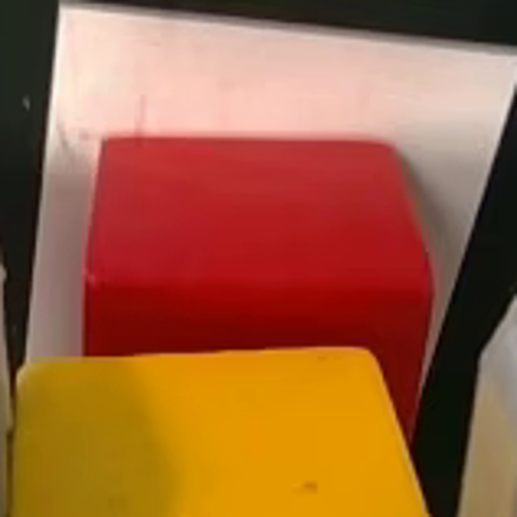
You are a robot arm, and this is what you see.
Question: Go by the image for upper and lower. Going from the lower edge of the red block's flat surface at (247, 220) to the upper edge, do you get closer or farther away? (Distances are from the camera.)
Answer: farther away

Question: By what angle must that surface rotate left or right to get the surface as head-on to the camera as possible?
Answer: turn it left by 7°

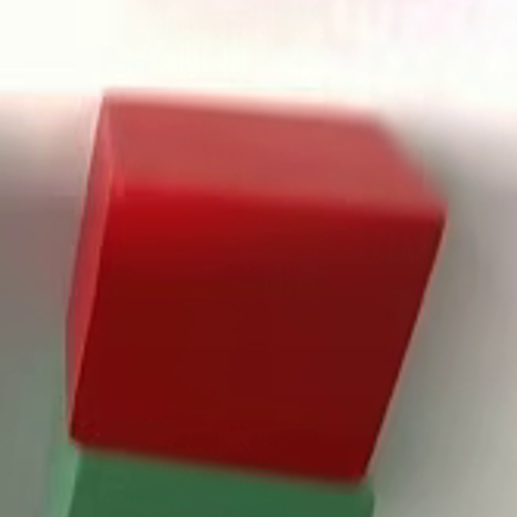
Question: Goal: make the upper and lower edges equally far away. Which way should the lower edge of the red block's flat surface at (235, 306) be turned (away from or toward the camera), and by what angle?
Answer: turn it toward the camera by 28°

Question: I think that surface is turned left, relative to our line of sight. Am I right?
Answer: no

